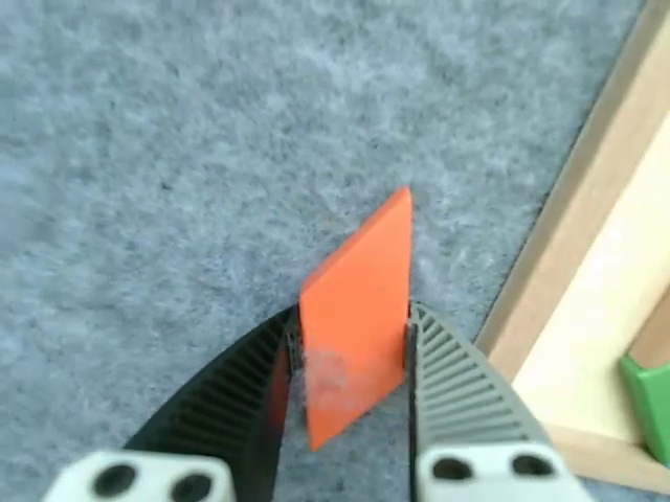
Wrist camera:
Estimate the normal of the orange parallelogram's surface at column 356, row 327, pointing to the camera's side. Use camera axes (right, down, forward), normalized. (-0.02, 0.35, -0.94)
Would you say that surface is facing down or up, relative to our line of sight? Down
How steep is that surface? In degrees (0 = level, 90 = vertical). 1°
